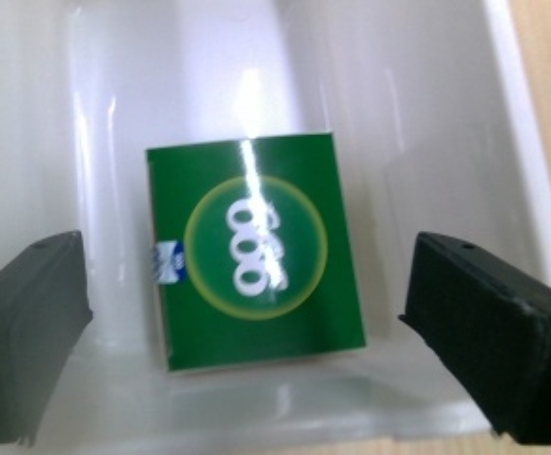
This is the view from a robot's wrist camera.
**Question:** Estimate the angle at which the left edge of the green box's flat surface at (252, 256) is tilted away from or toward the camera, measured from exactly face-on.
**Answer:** 6° toward

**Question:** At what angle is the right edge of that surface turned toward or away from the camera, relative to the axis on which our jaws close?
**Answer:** 0°

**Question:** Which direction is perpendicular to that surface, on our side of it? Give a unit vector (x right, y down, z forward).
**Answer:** x=0.16, y=-0.13, z=-0.98

